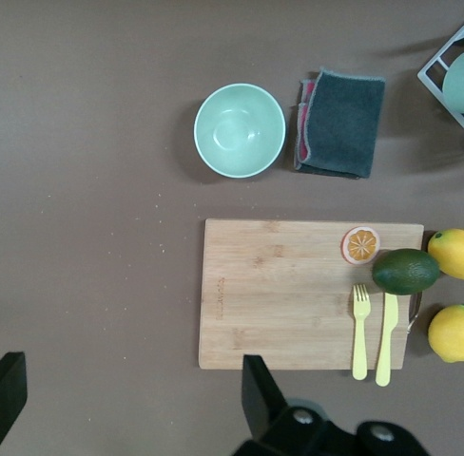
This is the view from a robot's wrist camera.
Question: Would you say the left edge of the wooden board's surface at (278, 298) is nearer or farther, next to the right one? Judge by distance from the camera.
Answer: Nearer.

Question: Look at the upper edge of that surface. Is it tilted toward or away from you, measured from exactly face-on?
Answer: Toward.

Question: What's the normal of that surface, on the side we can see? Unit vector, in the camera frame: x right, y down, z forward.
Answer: x=0.21, y=0.18, z=-0.96

